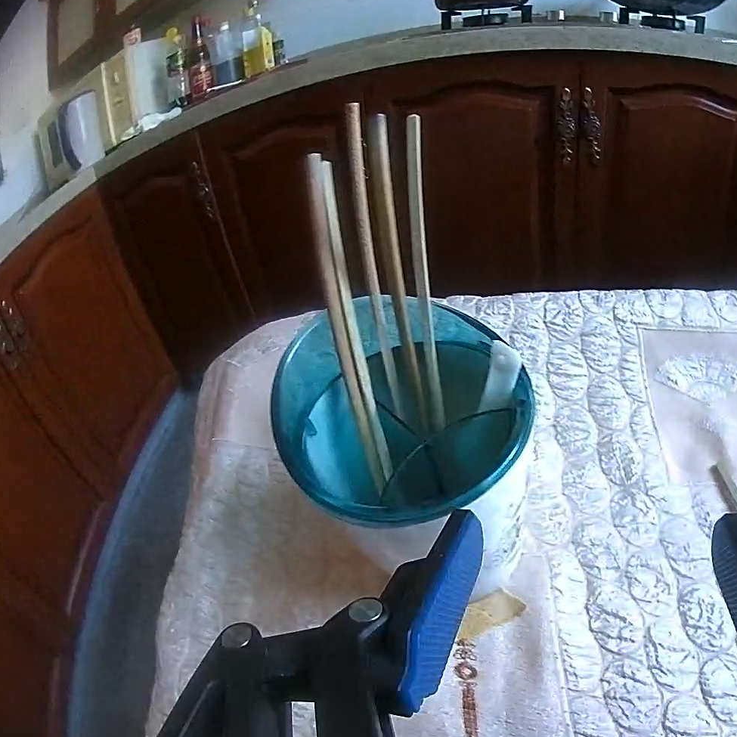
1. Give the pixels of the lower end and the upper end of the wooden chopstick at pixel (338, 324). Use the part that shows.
(385, 492) and (314, 152)
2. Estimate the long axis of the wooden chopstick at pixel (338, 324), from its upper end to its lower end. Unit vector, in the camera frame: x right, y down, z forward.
x=0.25, y=0.96, z=0.11
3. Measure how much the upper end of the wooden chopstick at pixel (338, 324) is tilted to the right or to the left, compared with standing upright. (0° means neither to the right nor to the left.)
right by 7 degrees
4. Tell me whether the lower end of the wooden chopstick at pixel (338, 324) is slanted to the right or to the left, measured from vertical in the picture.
right
